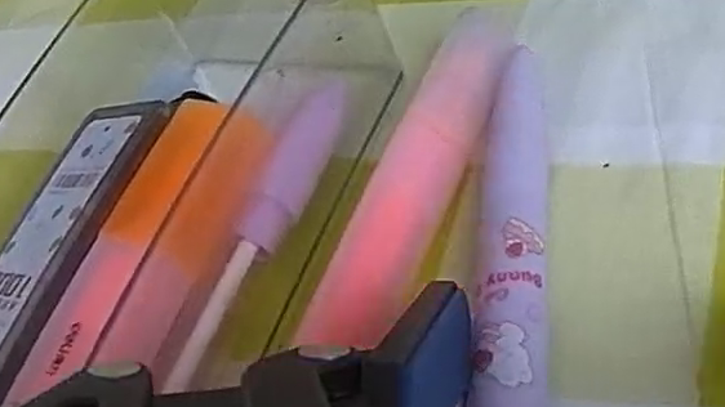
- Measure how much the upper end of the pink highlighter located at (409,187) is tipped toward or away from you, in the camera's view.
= Away from me by 34 degrees
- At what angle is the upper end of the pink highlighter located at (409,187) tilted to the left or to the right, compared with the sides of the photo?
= To the right by 26 degrees
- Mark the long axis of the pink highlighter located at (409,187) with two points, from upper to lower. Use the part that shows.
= (494,18) and (327,358)
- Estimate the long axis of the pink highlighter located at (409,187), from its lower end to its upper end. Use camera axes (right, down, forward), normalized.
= [0.40, -0.76, 0.51]
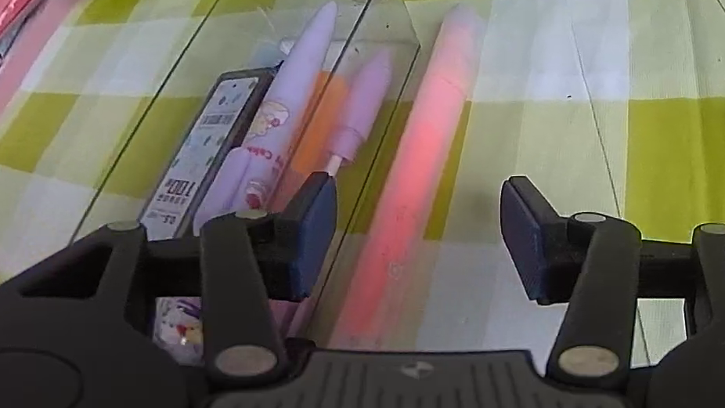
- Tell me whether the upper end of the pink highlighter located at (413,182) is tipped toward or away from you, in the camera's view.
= Away from me
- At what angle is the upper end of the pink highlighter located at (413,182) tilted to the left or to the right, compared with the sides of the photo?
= To the right by 17 degrees
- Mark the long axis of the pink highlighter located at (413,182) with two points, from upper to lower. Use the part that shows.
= (466,10) and (358,352)
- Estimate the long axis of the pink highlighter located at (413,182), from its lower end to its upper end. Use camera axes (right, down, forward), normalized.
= [0.31, -0.88, 0.36]
